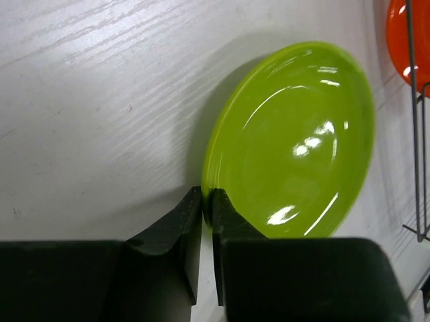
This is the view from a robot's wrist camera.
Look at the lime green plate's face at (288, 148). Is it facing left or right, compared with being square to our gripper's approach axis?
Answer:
right
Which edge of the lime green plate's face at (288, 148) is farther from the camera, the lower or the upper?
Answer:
lower
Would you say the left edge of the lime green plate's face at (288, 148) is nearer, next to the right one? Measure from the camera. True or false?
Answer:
true
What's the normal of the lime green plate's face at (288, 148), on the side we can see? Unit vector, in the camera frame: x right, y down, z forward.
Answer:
[0.46, 0.26, -0.85]
